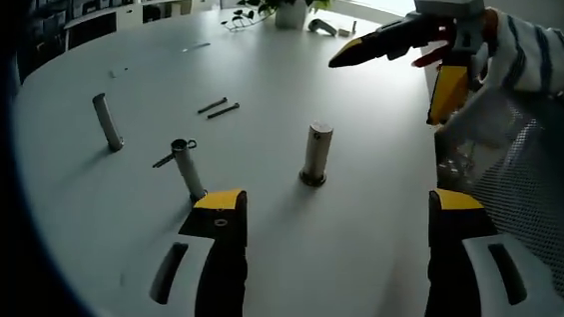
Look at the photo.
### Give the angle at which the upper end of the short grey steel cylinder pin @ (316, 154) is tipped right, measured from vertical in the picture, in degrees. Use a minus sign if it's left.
9

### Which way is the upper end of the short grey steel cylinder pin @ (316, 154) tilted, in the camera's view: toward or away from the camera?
Toward the camera

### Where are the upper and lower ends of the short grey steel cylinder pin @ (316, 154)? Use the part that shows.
(321, 122) and (311, 185)

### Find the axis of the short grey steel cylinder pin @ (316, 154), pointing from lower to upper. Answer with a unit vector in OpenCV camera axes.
(0.01, -0.67, -0.74)

